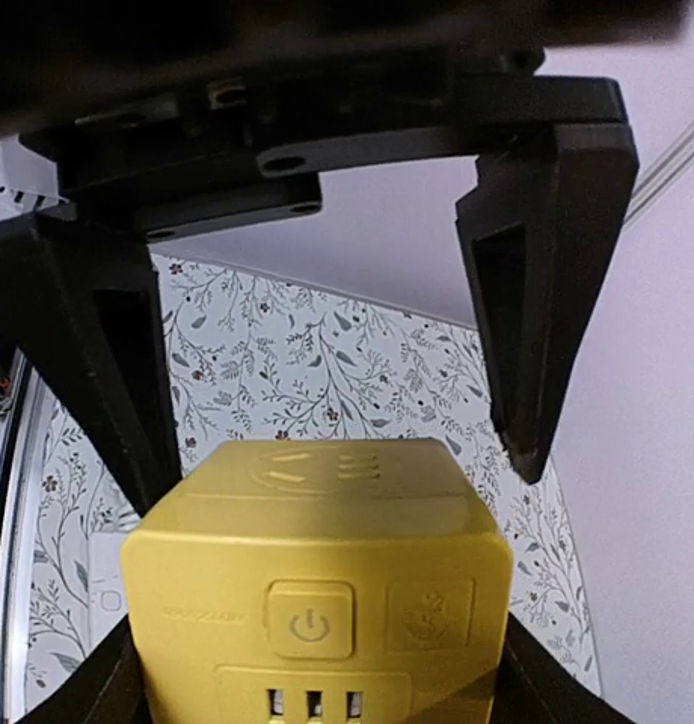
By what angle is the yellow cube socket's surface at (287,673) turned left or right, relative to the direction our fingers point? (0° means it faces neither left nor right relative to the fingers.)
5 deg left
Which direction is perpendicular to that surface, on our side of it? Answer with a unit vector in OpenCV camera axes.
x=-0.01, y=0.03, z=-1.00
